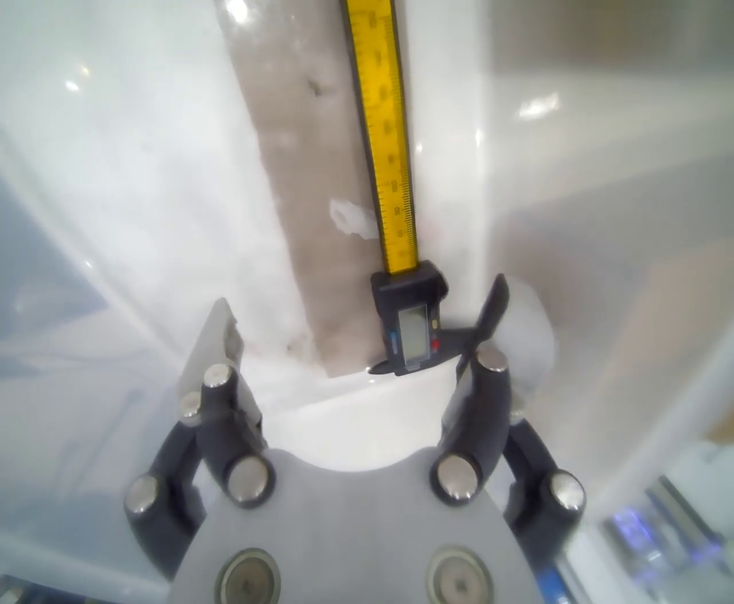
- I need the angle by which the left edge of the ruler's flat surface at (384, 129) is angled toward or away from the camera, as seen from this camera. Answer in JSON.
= {"direction": "toward", "degrees": 14}
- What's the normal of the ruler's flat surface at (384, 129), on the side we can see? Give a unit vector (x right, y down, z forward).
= [0.18, 0.59, -0.79]
